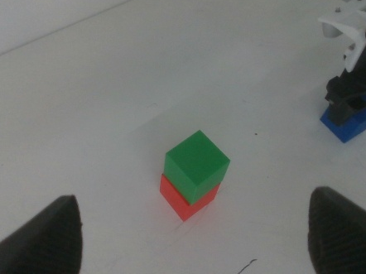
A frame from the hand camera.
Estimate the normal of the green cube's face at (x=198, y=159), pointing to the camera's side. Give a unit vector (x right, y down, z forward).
x=0.07, y=-0.52, z=-0.85
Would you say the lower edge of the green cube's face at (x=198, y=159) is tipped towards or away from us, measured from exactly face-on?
towards
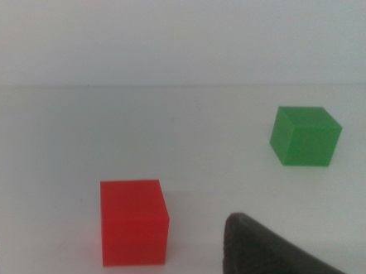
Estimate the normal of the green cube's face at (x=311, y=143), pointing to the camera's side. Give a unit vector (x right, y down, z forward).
x=0.10, y=0.47, z=-0.87
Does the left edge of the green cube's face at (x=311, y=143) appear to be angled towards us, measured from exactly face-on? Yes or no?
yes
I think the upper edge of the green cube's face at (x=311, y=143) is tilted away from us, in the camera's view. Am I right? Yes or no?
no
